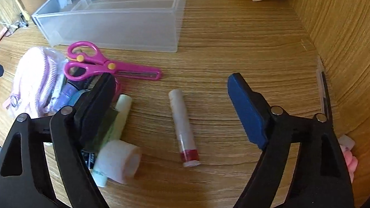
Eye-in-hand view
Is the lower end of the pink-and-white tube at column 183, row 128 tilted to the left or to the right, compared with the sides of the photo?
right
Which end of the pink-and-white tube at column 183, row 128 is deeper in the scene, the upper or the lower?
upper
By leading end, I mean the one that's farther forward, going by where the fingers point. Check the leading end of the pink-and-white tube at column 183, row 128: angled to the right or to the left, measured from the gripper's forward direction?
left
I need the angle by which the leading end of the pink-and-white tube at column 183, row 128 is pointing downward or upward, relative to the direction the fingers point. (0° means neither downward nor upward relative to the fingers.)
26° up
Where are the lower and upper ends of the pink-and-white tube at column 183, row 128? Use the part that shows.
column 192, row 166 and column 174, row 89
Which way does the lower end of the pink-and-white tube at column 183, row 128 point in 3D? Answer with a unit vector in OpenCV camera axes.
[0.23, 0.89, -0.40]
